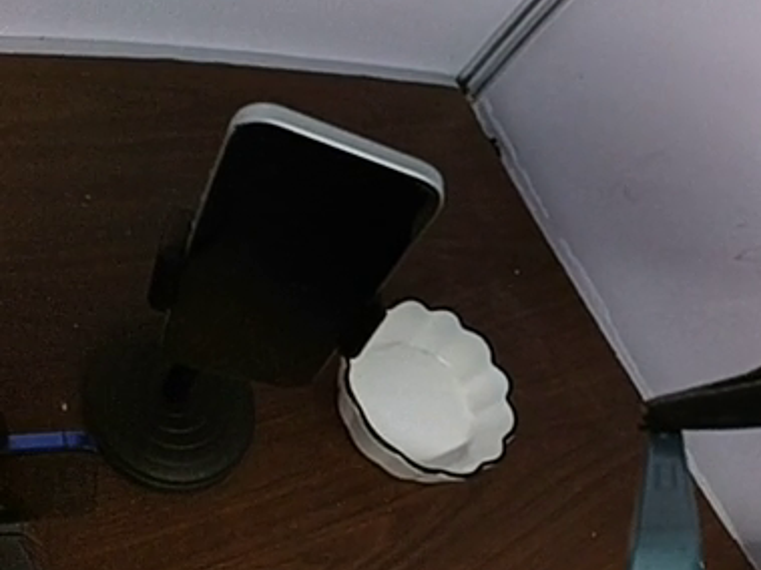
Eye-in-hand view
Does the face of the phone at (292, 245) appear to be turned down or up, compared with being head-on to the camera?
Down.
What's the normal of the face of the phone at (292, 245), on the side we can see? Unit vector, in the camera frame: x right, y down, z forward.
[-0.01, 0.80, -0.60]
